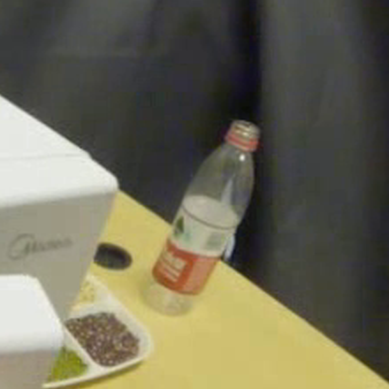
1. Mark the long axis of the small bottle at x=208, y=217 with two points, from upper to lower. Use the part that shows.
x=247, y=121 and x=160, y=310
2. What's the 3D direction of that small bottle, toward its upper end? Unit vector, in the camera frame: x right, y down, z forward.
[0.36, -0.91, -0.23]
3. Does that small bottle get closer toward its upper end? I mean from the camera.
Yes.
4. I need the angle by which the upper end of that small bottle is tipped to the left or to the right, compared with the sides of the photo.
Right by 25°.
